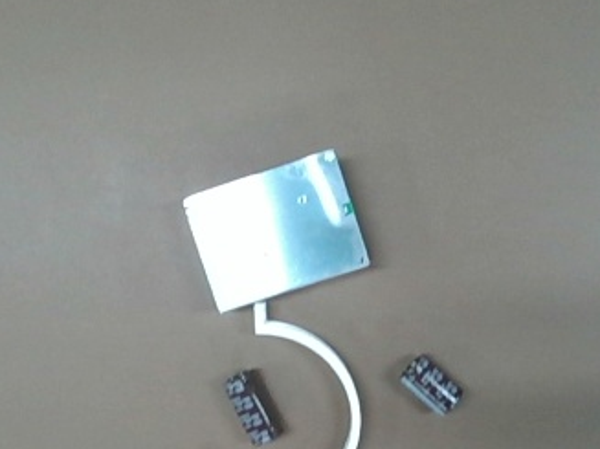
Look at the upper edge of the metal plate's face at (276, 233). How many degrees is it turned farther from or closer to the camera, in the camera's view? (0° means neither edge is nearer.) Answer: 1° farther from the camera.
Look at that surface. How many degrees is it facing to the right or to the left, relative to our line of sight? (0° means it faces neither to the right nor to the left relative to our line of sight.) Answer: 5° to the left.
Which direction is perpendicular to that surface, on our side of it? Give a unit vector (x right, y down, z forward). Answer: [-0.05, -0.03, -1.00]
